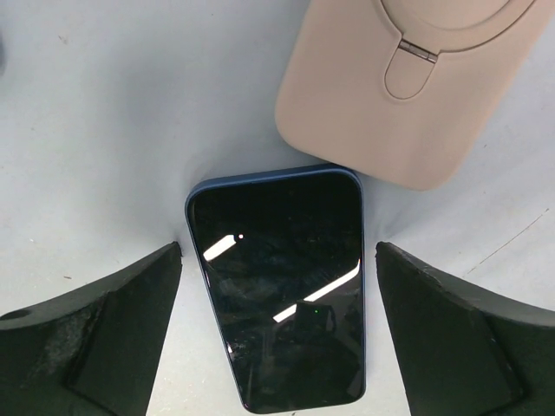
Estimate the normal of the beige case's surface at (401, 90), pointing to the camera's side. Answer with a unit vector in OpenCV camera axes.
x=0.04, y=0.44, z=-0.90
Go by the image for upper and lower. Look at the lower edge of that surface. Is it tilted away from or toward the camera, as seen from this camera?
away from the camera
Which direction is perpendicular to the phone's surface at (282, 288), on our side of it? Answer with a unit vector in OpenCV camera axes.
x=0.04, y=0.47, z=-0.88
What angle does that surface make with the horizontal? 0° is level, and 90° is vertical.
3°
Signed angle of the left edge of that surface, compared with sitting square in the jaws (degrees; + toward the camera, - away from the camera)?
3
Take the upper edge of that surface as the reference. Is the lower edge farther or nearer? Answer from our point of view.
farther
